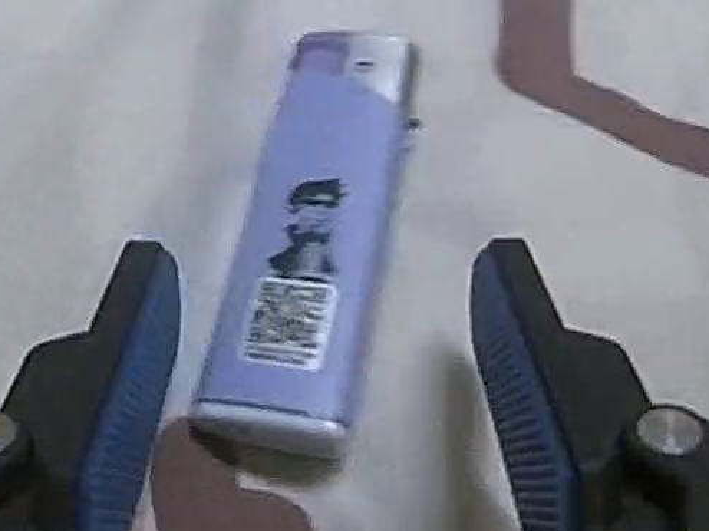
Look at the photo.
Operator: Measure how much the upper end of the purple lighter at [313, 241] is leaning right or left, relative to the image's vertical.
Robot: 12 degrees right.
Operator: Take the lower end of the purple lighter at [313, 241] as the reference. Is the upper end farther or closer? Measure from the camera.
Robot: Farther.
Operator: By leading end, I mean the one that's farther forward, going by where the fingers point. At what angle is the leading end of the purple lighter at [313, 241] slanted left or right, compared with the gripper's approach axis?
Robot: 12 degrees right.
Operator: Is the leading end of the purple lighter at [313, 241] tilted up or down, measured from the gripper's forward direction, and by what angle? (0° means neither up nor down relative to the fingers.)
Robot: 32 degrees up.
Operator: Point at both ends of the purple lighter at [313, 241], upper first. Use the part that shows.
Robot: [357, 28] and [267, 452]
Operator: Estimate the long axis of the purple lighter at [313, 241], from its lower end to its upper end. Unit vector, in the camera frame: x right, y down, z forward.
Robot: (0.15, -0.87, 0.47)
